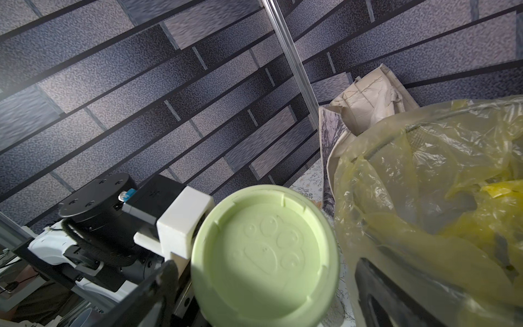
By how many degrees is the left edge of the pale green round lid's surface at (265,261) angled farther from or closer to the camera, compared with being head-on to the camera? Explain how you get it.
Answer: Normal (right, down, forward): [-0.07, -0.54, -0.84]
Result: 3° farther from the camera
